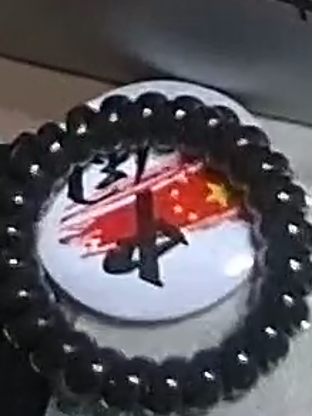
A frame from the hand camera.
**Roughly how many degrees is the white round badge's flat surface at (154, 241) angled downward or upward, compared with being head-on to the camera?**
13° up

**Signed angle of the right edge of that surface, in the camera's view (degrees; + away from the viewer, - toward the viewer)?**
-8

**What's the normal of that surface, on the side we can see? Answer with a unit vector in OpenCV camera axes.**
(-0.13, -0.26, -0.96)

